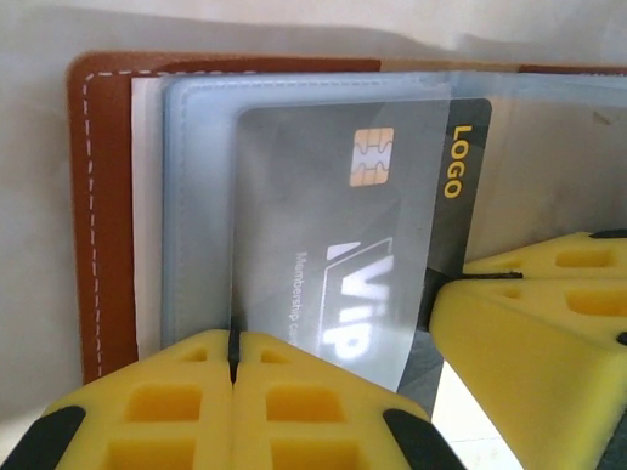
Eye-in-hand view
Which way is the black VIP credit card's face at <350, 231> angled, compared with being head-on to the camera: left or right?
Right
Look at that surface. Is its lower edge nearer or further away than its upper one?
Further away
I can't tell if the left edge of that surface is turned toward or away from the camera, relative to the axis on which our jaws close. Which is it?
Toward the camera
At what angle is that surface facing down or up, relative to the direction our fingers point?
Up by 7 degrees
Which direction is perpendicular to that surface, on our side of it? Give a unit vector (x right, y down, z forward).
(0.47, 0.40, -0.79)
